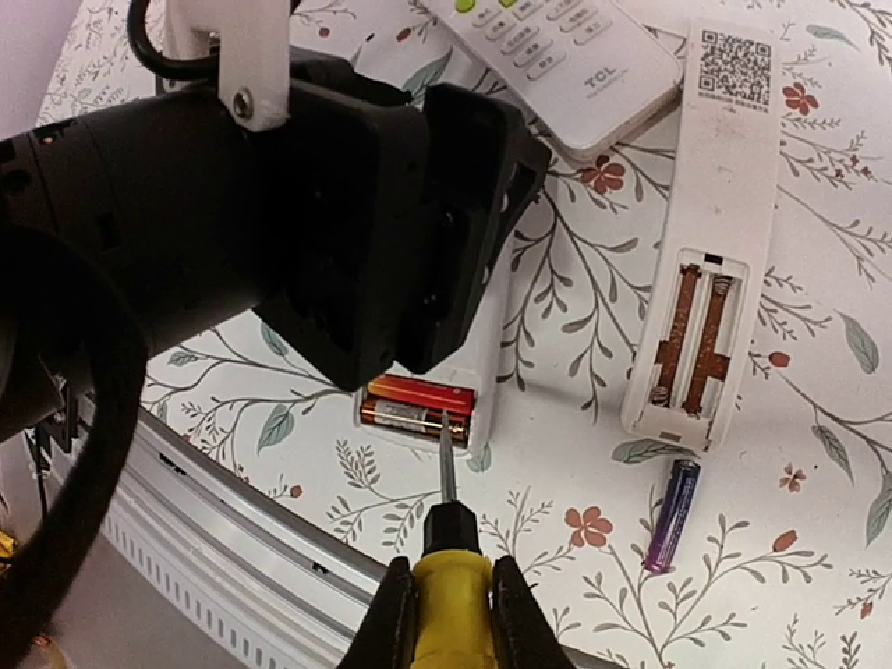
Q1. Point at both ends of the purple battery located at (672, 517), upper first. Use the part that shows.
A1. (688, 460) and (654, 573)

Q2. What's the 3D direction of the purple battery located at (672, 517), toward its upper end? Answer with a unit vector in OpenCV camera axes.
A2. x=0.13, y=-0.99, z=-0.08

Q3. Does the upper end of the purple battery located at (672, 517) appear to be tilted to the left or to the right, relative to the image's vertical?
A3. right

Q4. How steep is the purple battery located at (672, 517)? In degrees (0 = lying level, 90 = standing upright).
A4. 1 degree

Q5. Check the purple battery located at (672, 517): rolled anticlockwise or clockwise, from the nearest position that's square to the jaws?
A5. clockwise

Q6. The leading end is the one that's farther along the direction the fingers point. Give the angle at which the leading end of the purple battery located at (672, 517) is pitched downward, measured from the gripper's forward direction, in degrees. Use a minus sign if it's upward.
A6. -69

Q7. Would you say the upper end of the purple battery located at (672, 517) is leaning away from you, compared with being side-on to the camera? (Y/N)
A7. N

